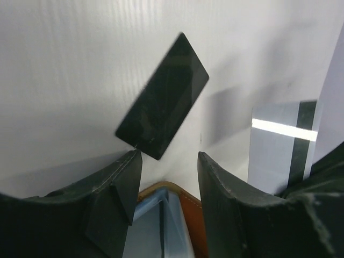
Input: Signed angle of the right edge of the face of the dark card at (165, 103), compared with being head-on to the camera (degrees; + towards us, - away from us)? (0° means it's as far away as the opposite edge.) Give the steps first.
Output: Normal (right, down, forward): x=0.70, y=0.32, z=-0.64
Result: -44
